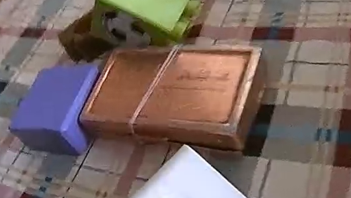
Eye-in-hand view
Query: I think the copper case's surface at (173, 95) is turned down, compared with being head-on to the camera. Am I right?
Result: No.
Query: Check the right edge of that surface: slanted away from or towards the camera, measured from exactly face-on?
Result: Towards.
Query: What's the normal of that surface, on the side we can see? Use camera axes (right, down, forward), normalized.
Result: [-0.38, -0.60, -0.71]
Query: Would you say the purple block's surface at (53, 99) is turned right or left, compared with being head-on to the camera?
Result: Left.
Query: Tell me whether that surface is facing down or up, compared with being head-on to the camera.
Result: Up.
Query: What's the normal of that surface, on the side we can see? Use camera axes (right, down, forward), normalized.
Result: [-0.33, -0.61, -0.72]
